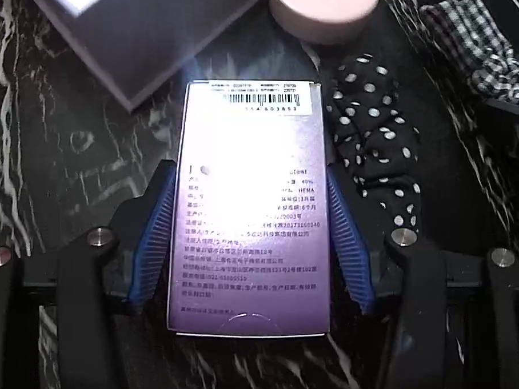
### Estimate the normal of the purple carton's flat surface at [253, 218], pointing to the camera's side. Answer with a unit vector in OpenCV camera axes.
[0.04, -0.22, -0.98]

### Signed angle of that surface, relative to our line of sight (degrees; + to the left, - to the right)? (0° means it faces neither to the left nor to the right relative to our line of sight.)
-2

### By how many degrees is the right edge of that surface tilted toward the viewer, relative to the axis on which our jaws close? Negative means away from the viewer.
0

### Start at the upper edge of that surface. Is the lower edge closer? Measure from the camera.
Yes

